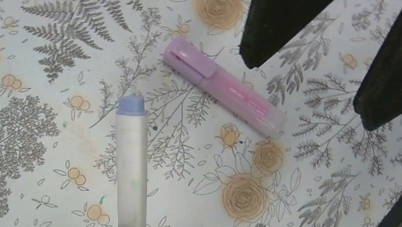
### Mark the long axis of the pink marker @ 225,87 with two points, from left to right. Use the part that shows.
168,45 and 282,130

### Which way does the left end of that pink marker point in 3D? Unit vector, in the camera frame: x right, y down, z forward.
x=-0.80, y=-0.59, z=-0.08

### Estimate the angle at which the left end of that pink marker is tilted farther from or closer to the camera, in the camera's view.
closer to the camera by 5 deg

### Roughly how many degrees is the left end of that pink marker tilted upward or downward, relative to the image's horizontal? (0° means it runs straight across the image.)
upward by 37 deg

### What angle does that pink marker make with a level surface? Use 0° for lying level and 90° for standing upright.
3 deg

